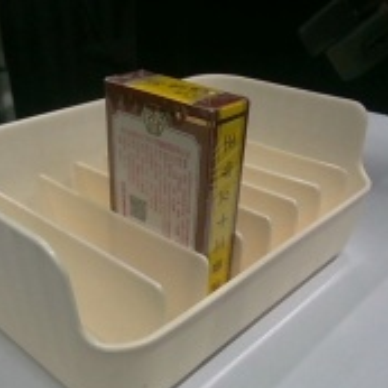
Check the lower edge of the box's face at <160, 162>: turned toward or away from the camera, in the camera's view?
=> Away from the camera
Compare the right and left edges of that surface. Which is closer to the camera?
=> The right edge
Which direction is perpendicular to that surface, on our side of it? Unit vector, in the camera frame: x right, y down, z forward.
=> [-0.65, 0.28, -0.71]
